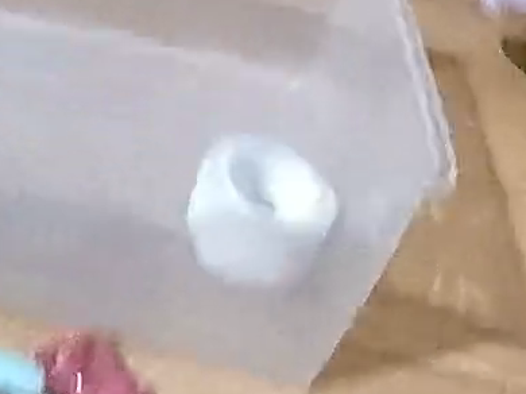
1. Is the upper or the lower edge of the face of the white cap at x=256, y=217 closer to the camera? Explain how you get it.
Normal (right, down, forward): [-0.05, 0.68, -0.73]
Result: Upper
